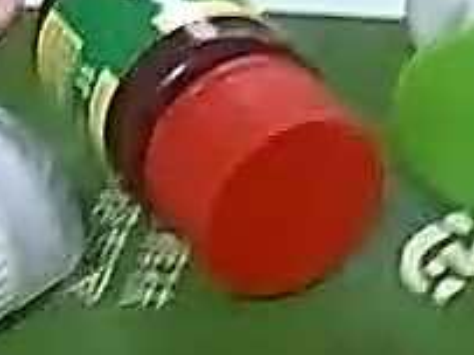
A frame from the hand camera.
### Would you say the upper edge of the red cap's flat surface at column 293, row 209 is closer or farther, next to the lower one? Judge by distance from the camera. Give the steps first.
Normal (right, down, forward): (0.37, 0.53, -0.76)
Result: Closer

